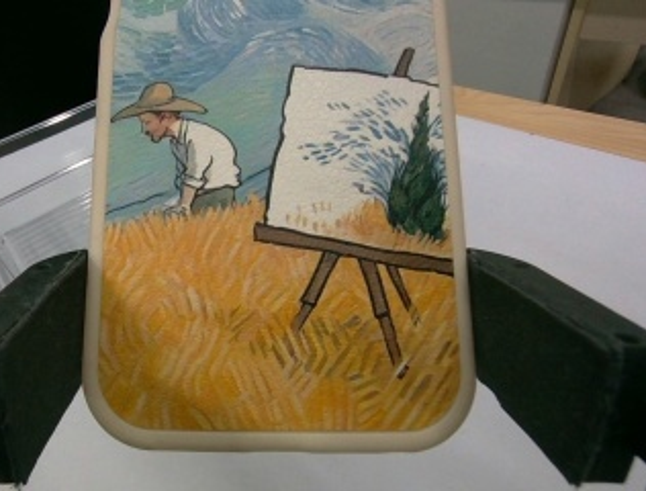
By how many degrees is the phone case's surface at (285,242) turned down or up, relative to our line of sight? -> 8 degrees up
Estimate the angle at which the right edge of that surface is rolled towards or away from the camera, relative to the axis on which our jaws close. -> 0 degrees
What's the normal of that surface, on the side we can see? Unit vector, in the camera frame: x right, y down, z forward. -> (0.20, -0.13, -0.97)
